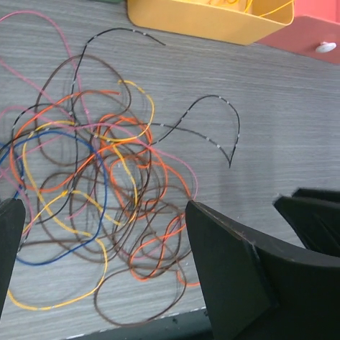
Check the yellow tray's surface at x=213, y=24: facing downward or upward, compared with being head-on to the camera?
Downward.

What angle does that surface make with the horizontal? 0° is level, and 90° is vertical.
89°.

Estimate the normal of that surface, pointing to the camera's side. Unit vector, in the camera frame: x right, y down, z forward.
[0.02, 1.00, 0.01]

